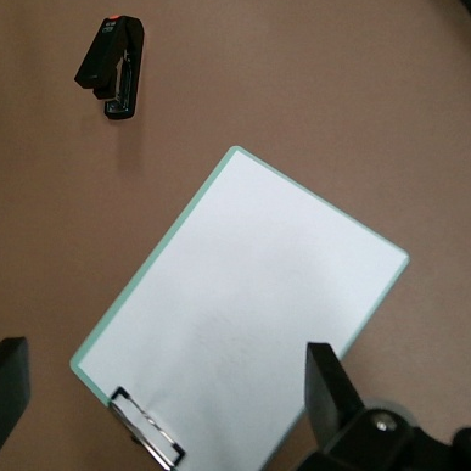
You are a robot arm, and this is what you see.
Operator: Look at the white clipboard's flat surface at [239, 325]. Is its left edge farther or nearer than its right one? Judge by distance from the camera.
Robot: Farther.
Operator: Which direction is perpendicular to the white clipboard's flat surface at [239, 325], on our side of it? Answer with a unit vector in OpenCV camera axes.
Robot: x=-0.22, y=-0.21, z=-0.95
